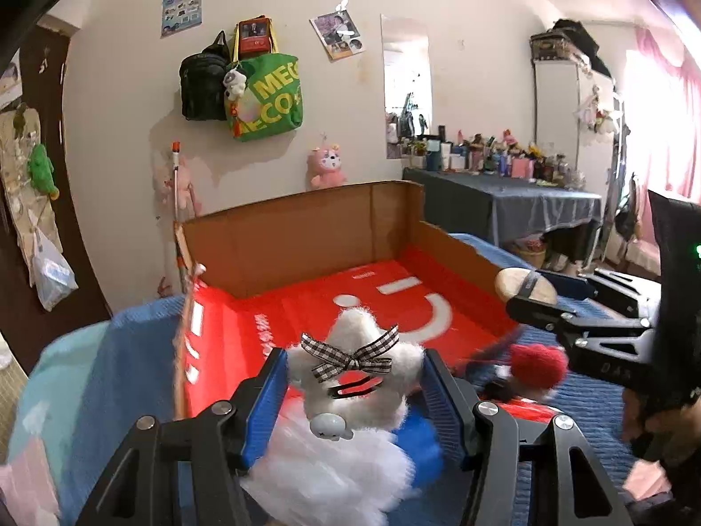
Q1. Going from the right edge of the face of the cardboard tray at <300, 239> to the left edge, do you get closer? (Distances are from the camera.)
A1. yes

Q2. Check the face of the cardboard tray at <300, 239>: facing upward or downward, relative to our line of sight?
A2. down

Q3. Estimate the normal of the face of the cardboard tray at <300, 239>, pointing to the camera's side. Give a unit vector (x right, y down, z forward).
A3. x=0.39, y=0.39, z=-0.83

